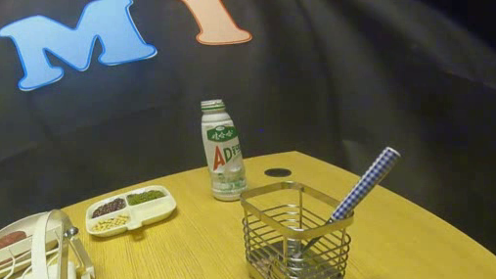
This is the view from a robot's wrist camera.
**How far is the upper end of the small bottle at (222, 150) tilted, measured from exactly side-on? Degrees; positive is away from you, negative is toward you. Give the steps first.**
Ends: upper (210, 100); lower (232, 201)
Axis, lower to upper (right, down, forward): x=-0.12, y=-0.99, z=-0.09
Result: -7

